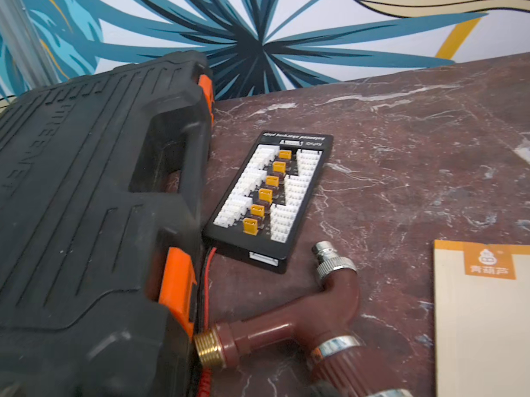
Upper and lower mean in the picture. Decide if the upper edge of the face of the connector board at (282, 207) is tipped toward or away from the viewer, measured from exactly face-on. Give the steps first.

Normal (right, down, forward): (-0.02, -0.73, -0.69)
Result: Away

